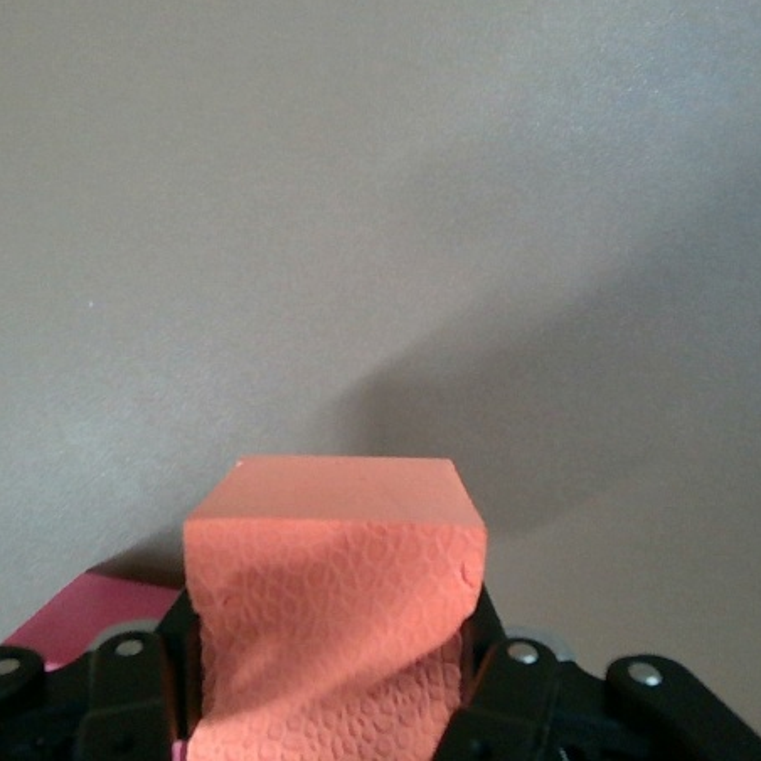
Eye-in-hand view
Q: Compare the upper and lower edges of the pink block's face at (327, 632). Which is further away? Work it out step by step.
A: Normal (right, down, forward): (0.03, 0.12, -0.99)
Result: lower
